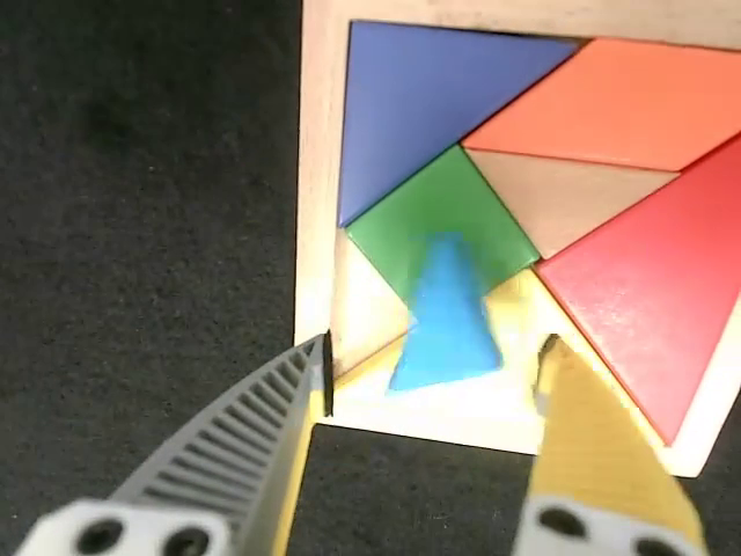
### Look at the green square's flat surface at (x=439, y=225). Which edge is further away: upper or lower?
the lower edge

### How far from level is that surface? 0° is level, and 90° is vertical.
1°

